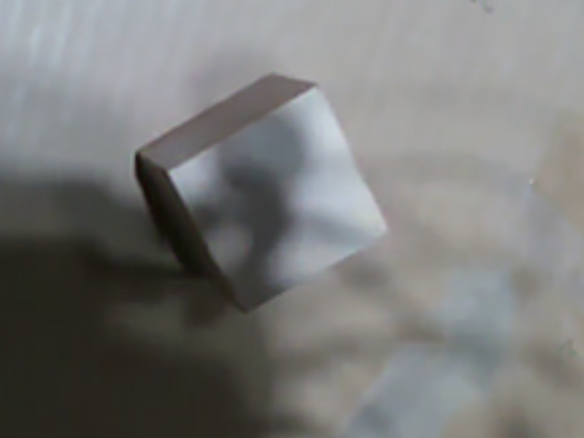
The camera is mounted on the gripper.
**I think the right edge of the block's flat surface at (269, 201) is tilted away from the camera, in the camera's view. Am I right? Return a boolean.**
true

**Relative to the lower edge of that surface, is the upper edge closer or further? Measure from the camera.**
closer

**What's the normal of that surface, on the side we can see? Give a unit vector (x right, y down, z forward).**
x=0.27, y=0.17, z=-0.95

